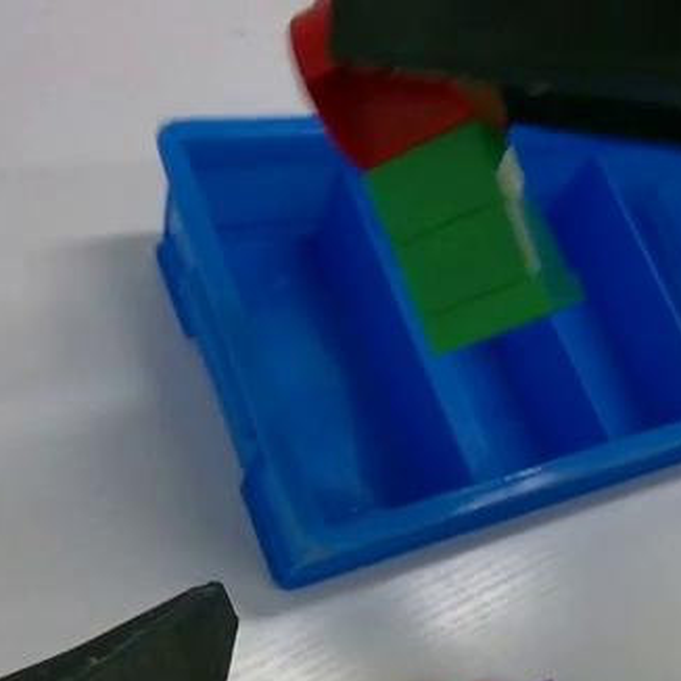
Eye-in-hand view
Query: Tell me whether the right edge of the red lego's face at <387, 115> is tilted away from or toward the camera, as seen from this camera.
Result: toward
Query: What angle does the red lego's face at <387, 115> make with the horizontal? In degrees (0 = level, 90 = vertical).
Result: 70 deg
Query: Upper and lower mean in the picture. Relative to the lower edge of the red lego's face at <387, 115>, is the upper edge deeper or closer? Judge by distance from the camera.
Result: closer
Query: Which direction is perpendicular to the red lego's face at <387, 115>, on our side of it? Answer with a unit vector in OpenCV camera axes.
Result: (-0.21, 0.56, -0.80)
